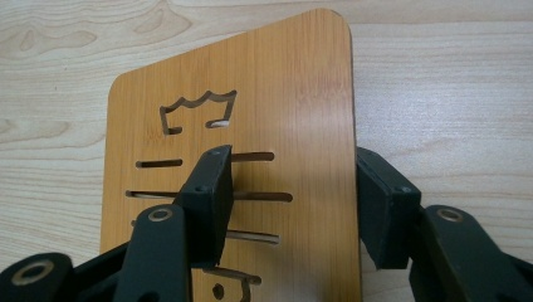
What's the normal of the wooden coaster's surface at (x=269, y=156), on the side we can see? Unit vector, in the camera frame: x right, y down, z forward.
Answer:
x=-0.43, y=-0.11, z=-0.89
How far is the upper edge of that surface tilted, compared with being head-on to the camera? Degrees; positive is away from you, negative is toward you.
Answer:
6
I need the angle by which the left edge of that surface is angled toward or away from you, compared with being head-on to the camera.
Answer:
away from me by 25°
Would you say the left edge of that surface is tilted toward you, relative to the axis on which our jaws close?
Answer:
no
